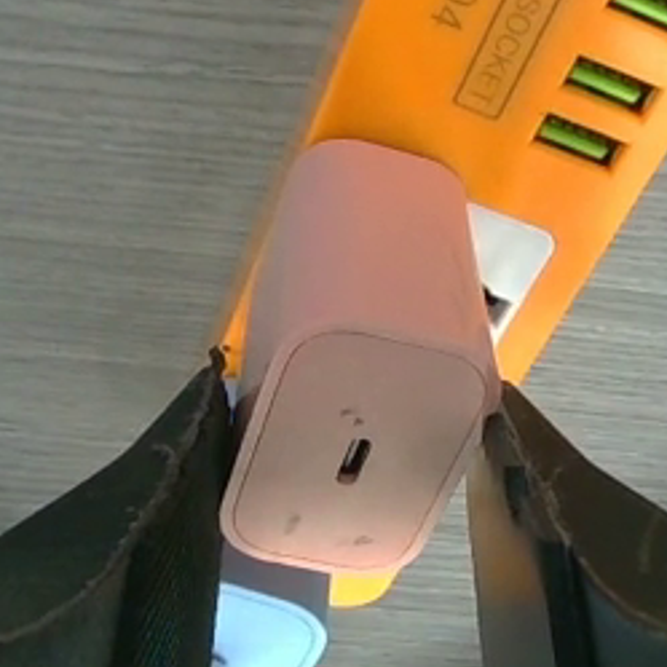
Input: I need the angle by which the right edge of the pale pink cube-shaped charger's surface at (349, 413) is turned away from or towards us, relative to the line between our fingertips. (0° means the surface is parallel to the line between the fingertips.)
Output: 1 degree away
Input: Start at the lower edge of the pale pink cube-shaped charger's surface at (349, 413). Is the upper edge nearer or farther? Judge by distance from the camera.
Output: nearer
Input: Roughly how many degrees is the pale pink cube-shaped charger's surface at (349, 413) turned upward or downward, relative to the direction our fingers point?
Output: 18 degrees up
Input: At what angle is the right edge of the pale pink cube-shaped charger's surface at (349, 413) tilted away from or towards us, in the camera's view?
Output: 0 degrees
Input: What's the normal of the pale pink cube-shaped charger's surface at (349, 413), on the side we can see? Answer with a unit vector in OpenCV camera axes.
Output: (-0.01, 0.59, -0.81)
